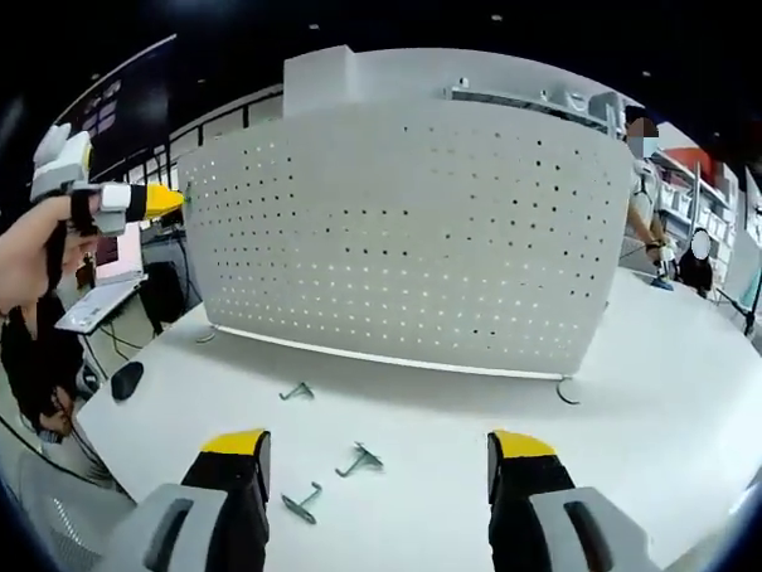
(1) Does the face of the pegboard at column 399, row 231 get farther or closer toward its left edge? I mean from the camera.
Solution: farther
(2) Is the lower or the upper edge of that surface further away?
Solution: lower
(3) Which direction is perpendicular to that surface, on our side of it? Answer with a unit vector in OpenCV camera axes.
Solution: x=-0.24, y=0.40, z=-0.88
